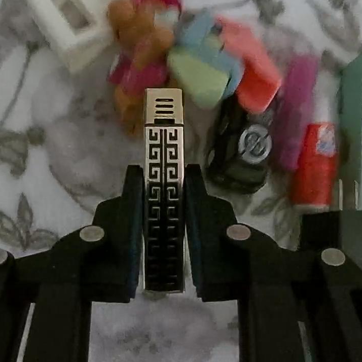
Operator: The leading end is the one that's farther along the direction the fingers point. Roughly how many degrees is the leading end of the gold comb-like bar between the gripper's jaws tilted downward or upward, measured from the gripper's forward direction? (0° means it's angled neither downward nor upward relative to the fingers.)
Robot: 54° upward
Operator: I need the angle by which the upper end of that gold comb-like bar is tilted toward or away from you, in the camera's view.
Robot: 3° away from me
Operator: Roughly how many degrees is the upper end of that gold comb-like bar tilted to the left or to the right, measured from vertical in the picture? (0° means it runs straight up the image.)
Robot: 2° to the right
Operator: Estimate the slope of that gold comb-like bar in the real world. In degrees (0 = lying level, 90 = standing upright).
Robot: 0°
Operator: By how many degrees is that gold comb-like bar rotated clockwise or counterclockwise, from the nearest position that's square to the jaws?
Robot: 2° clockwise
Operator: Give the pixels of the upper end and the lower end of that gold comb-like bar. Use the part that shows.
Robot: (167, 88) and (160, 291)
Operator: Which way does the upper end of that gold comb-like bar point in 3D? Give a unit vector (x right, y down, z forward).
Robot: (0.02, -1.00, 0.09)
